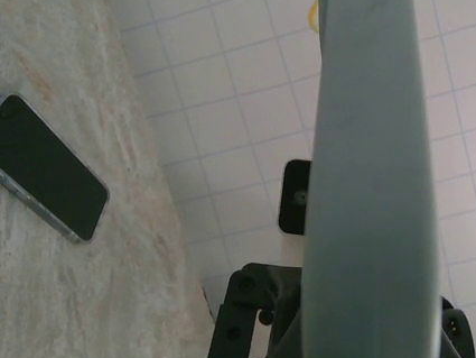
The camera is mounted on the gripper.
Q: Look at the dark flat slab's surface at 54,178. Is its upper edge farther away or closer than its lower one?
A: farther away
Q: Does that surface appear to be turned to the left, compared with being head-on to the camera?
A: no
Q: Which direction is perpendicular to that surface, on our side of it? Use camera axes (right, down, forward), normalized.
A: (0.92, -0.21, -0.34)
